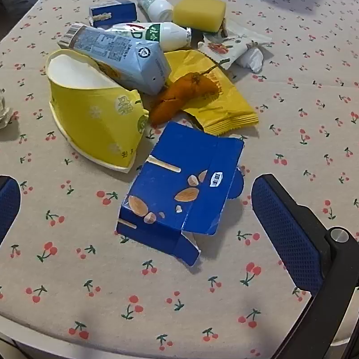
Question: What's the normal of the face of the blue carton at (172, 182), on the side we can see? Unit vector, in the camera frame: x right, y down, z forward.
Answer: (0.04, -0.47, -0.88)

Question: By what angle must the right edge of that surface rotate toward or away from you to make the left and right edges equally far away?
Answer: Turn it 2° toward me

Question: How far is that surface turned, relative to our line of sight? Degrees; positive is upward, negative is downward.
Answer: 27

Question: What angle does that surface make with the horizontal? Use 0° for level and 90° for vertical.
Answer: 1°

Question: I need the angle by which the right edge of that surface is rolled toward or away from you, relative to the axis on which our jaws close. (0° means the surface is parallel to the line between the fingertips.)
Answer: 5° toward

